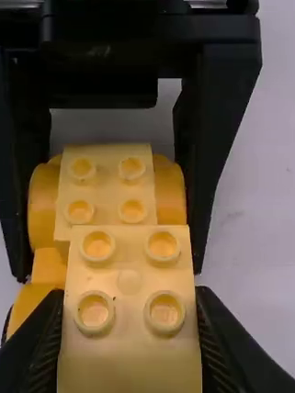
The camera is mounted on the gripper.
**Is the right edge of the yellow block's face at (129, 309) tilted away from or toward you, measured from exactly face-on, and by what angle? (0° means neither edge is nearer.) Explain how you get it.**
Normal (right, down, forward): x=0.05, y=-0.55, z=-0.83
Result: 0°

